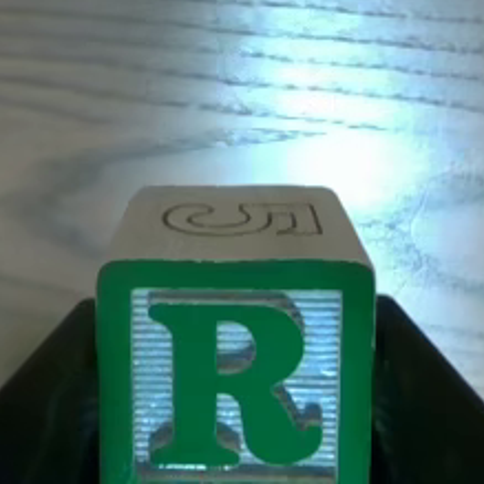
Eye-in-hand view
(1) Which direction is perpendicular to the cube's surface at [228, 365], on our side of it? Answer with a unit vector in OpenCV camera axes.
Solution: [0.01, 0.29, -0.96]
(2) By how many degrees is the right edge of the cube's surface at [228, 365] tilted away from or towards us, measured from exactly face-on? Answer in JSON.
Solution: {"direction": "none", "degrees": 0}
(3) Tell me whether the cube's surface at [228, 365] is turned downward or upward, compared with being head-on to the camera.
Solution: Down.
